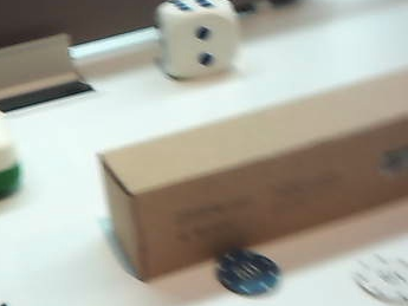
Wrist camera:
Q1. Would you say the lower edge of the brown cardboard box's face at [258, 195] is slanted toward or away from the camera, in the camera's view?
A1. away

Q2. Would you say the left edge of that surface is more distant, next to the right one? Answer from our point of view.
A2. nope

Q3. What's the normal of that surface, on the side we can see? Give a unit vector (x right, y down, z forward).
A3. x=0.48, y=0.35, z=-0.80

